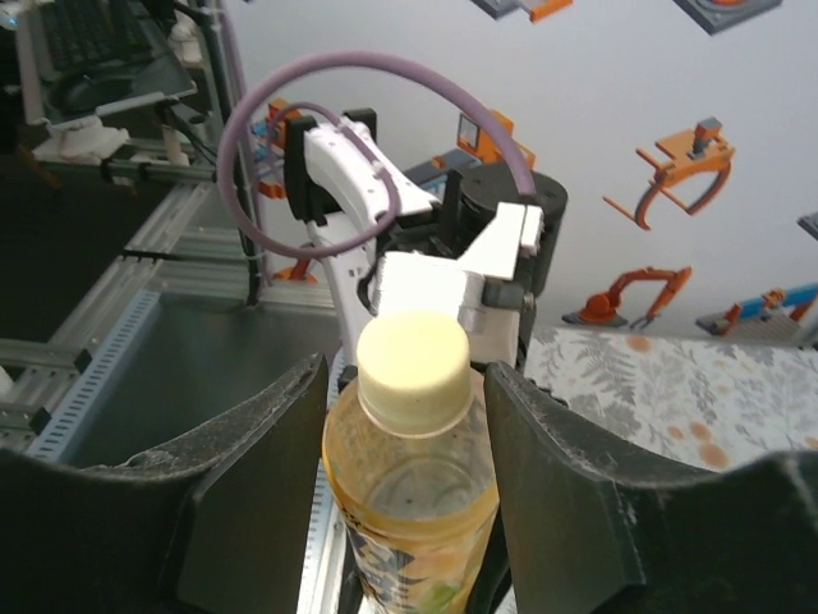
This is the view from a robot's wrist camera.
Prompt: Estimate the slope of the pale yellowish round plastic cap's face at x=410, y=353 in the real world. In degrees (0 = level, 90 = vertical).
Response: 5 degrees

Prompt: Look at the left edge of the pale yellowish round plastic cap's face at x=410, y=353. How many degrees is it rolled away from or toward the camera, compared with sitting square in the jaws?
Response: away by 1 degree

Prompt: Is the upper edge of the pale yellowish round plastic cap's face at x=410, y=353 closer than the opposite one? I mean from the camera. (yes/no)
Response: no

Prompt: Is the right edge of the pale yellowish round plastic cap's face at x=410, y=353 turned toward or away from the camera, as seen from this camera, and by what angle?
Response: toward by 2 degrees

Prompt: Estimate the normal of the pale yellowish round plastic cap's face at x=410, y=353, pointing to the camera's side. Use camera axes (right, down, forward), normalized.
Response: (-0.03, -0.68, -0.73)

